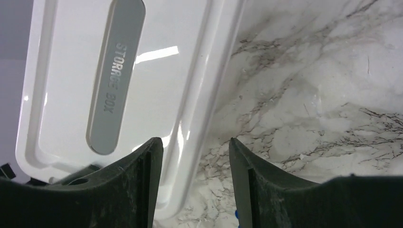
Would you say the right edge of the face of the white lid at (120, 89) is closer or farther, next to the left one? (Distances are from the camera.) closer
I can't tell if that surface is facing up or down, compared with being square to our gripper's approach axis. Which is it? up
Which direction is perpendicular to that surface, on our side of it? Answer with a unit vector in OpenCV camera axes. [-0.16, 0.13, -0.98]
